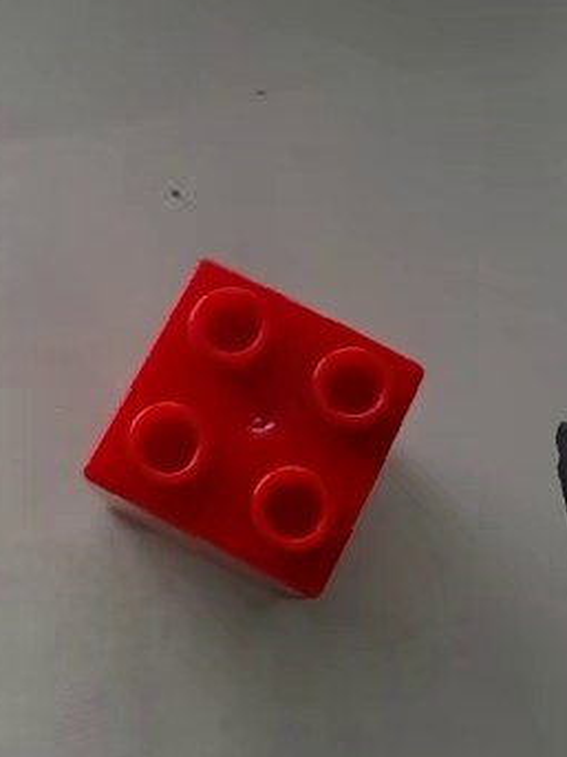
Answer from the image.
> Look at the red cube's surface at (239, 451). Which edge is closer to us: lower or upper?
lower
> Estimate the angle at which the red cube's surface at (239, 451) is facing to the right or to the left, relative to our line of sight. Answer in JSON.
{"direction": "none", "degrees": 0}
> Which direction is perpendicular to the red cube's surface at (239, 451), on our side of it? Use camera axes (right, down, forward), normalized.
[0.05, -0.22, -0.97]
